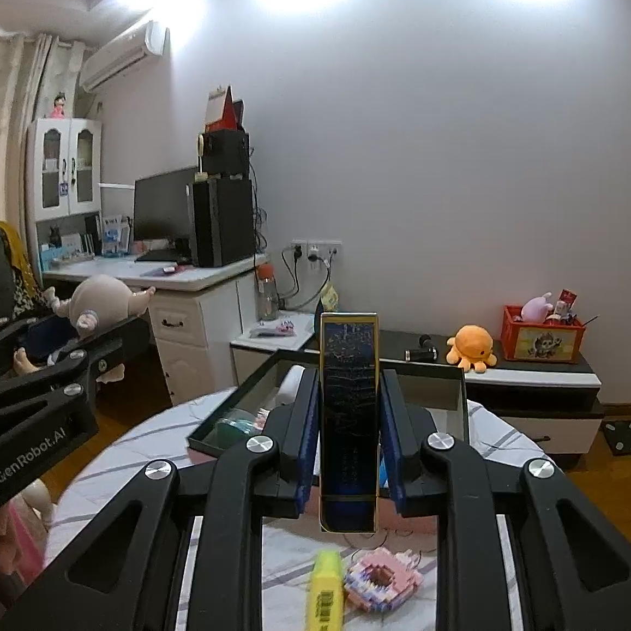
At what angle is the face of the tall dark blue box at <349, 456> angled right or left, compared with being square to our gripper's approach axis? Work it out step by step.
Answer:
Normal (right, down, forward): x=-0.07, y=-0.20, z=-0.98
Fingers: x=0.09, y=-0.31, z=0.95
Result: Right by 1°
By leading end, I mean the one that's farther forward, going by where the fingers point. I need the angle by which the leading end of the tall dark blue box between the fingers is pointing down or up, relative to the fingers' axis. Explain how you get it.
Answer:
Ends: upper <353, 311>; lower <347, 532>
Axis, lower to upper (right, down, forward): x=0.05, y=-0.98, z=0.17
Fingers: x=0.09, y=-0.31, z=0.95
Result: Up by 62°
